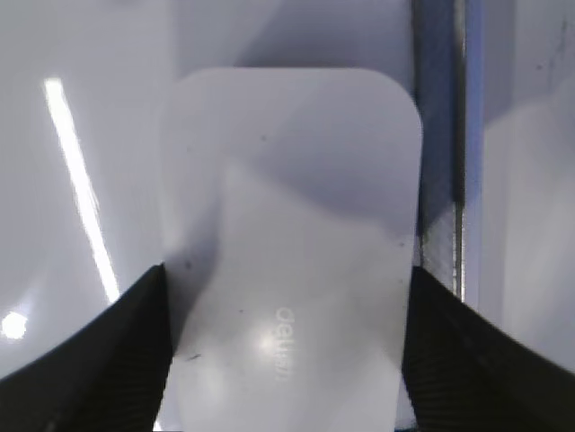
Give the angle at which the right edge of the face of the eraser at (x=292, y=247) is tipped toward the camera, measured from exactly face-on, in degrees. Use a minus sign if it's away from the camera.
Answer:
2
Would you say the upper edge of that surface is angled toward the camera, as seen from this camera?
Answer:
Yes.
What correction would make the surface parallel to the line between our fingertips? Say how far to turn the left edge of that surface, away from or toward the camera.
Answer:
Turn it 4 deg toward the camera.
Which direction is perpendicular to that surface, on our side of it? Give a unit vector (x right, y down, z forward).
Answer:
(-0.04, 0.29, -0.96)
